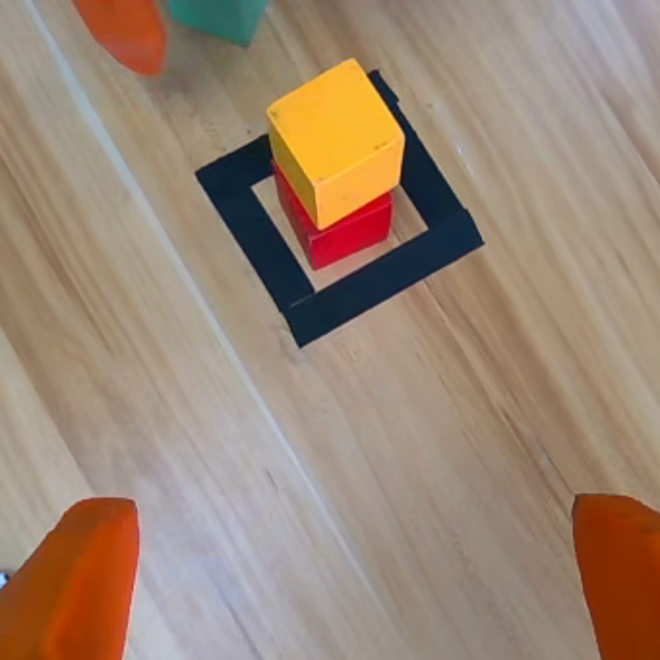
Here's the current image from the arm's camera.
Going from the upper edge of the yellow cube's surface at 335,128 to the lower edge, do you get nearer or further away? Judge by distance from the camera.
nearer
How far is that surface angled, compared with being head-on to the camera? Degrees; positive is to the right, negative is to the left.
-2
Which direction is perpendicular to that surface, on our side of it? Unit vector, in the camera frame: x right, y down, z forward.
(-0.03, -0.27, -0.96)
